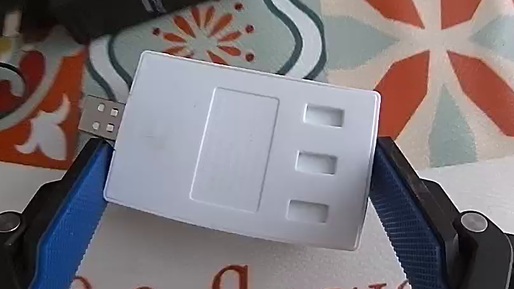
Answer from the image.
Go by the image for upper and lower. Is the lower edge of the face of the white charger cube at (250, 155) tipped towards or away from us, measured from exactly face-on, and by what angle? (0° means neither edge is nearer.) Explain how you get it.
Normal (right, down, forward): [0.01, -0.11, -0.99]
Result: Towards us by 5 deg.

